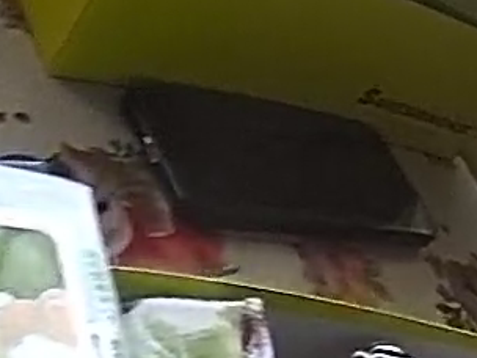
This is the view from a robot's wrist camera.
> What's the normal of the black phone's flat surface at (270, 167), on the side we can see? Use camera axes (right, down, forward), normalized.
[0.54, -0.62, -0.57]
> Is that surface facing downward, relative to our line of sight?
No.
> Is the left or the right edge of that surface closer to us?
Left.
